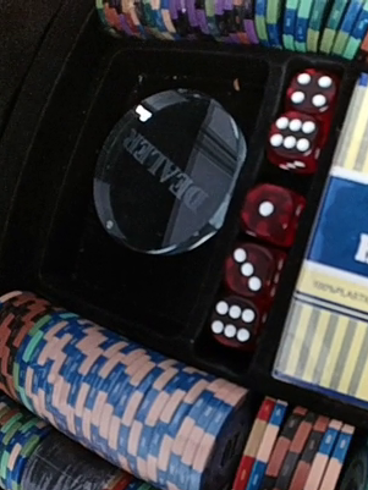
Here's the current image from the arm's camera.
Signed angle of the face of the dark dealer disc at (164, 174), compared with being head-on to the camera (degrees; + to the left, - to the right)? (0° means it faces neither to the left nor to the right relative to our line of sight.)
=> 33
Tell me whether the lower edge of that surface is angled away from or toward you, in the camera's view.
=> Toward me.
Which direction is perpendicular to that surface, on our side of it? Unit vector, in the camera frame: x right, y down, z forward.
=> x=-0.49, y=-0.12, z=-0.86
